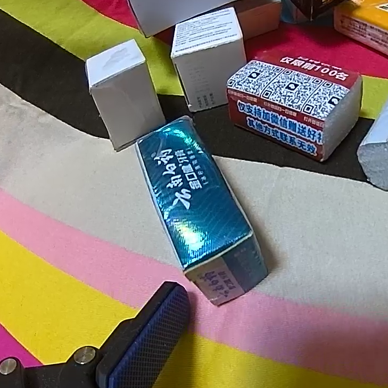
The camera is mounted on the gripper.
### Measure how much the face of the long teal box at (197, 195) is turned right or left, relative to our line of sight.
Left by 21°

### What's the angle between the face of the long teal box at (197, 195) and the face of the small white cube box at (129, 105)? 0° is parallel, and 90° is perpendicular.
87°

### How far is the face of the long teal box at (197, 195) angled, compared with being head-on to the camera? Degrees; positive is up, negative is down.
37

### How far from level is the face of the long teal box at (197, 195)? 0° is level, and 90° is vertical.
0°

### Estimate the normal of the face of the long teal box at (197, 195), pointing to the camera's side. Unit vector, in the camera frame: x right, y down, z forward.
x=-0.30, y=-0.58, z=-0.76

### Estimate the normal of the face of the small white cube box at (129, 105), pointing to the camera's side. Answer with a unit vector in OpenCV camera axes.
x=0.33, y=0.64, z=-0.70

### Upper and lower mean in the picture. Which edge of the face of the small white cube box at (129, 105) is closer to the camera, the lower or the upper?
The upper edge

